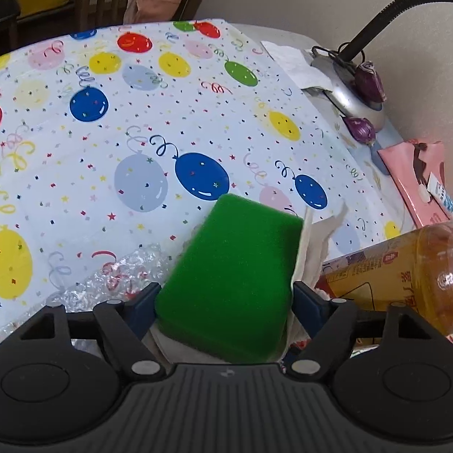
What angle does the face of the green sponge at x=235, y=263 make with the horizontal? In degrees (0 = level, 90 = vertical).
27 degrees

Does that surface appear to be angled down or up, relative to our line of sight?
up

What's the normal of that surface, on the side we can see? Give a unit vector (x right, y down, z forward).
x=0.09, y=-0.66, z=-0.75

